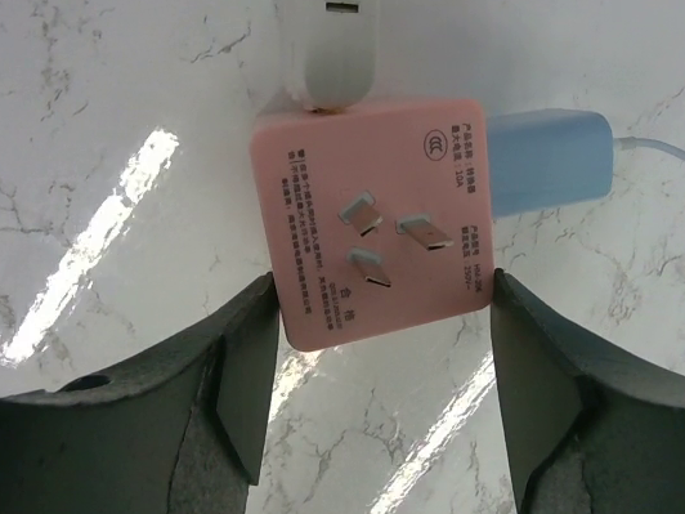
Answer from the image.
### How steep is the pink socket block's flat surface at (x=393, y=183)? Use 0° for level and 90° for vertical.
2 deg

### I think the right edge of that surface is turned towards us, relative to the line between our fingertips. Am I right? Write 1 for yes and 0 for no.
0

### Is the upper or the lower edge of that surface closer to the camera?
Upper

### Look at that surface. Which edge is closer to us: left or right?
Left

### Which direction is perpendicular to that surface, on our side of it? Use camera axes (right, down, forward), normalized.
(0.14, 0.32, -0.94)

